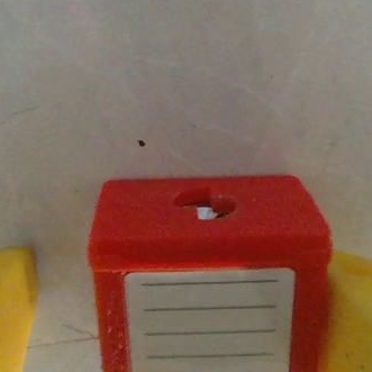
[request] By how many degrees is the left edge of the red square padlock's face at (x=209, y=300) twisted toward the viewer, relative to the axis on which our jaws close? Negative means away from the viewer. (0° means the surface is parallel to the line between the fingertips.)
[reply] 0
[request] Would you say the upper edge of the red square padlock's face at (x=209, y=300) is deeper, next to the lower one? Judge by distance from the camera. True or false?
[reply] false
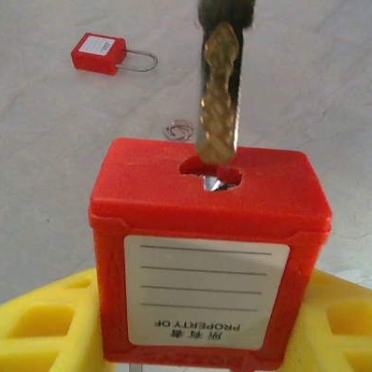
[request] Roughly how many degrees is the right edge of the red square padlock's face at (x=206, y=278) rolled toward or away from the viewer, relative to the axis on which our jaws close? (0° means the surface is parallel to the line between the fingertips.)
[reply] toward by 1 degree
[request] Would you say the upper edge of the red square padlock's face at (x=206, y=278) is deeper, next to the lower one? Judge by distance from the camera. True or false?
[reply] false
